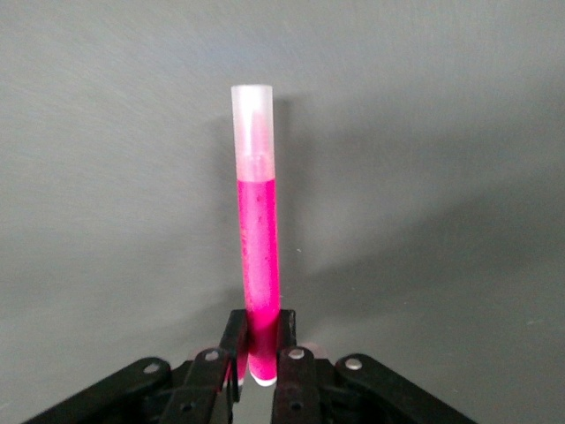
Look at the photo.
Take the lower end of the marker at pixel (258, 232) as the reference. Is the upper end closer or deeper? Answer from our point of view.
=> Closer.
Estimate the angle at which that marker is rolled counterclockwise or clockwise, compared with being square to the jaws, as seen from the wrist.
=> 0 degrees.
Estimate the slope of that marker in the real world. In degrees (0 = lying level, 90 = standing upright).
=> 2 degrees.
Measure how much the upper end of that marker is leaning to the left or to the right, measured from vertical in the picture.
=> 3 degrees left.
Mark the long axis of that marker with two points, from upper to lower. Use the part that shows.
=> (251, 85) and (266, 385)
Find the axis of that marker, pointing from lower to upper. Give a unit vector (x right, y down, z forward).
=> (-0.03, -0.97, -0.24)
